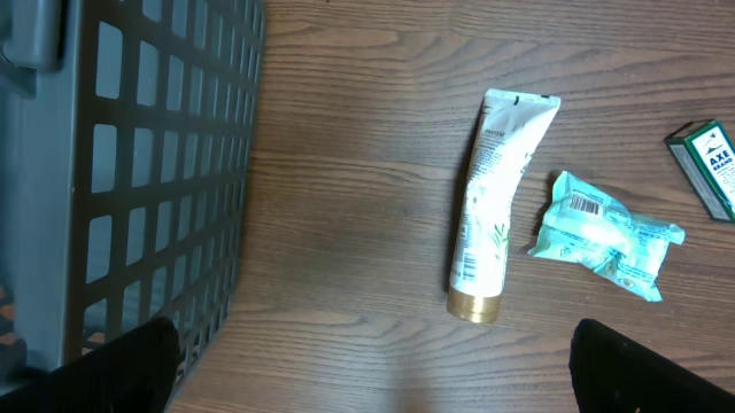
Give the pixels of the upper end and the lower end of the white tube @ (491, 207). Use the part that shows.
(516, 91) and (466, 319)
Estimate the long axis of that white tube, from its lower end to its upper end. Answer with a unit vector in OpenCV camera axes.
x=0.16, y=-0.97, z=-0.16
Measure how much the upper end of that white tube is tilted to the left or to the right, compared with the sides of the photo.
Right by 12 degrees.
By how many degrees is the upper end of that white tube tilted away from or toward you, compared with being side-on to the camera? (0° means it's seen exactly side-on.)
Toward by 6 degrees.
